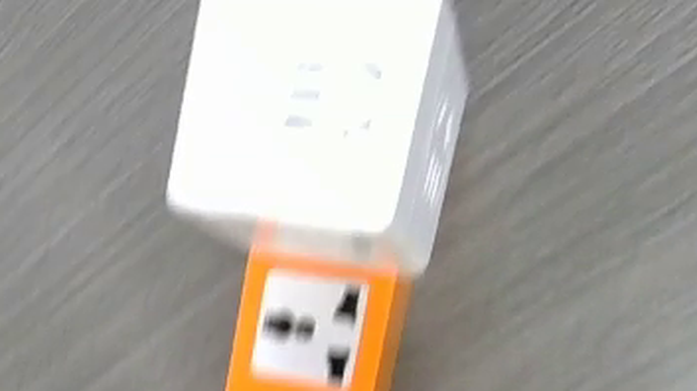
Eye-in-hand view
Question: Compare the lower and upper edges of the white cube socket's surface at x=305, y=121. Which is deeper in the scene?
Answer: upper

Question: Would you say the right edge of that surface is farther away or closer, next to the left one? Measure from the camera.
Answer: closer

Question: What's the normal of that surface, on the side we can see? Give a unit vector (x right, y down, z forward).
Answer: (-0.20, -0.19, -0.96)

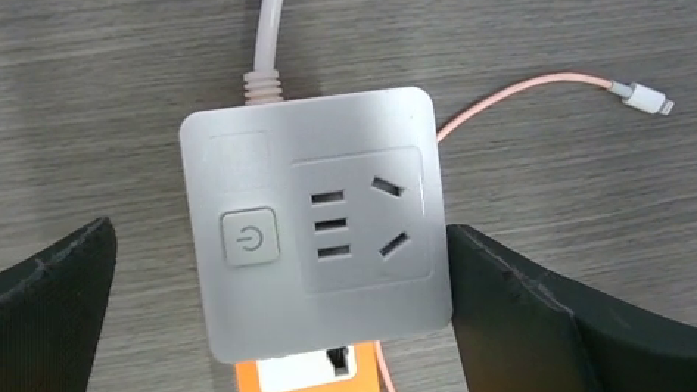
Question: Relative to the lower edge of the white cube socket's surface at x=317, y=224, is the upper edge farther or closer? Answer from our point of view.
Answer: closer

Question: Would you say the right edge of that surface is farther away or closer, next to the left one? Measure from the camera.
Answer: farther away

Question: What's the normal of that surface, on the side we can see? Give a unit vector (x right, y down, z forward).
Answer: (0.20, 0.11, -0.97)

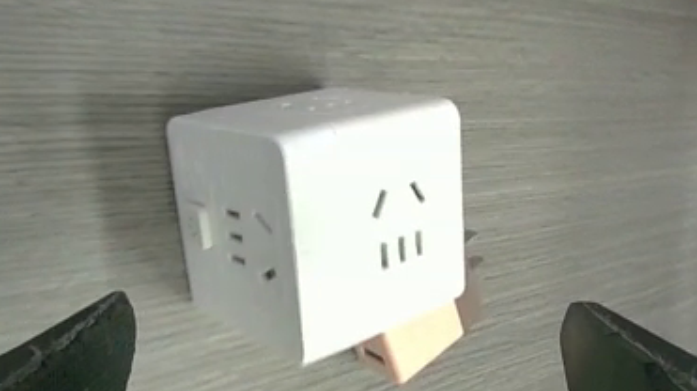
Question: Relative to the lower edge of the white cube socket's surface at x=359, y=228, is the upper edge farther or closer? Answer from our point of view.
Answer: closer

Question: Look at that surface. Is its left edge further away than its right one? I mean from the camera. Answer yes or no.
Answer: no

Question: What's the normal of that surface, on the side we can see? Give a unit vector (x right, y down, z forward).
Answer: (0.64, 0.15, -0.75)

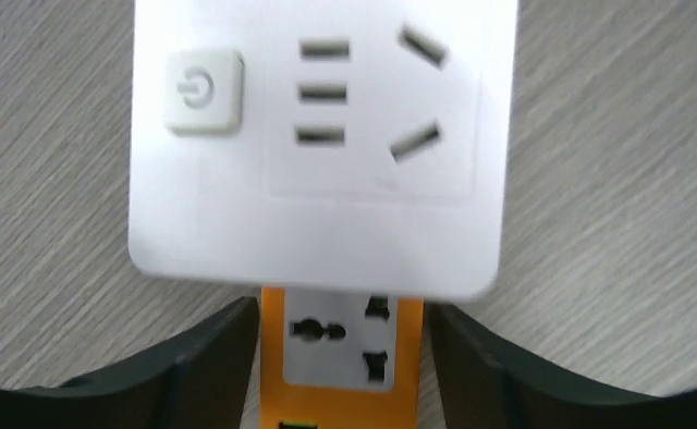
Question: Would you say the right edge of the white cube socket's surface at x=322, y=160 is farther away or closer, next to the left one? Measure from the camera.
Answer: closer

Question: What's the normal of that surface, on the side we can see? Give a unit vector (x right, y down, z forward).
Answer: (-0.16, -0.04, -0.99)

